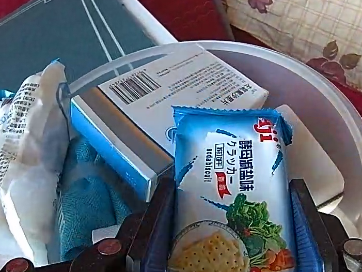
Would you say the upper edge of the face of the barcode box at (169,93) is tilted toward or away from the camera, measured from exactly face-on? Away from the camera.
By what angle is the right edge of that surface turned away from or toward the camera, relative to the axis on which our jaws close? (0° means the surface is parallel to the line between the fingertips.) Away from the camera by 23 degrees.
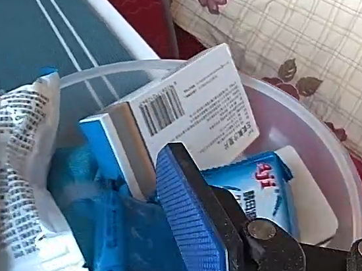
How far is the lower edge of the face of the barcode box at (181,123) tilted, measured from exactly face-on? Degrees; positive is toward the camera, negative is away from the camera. 5
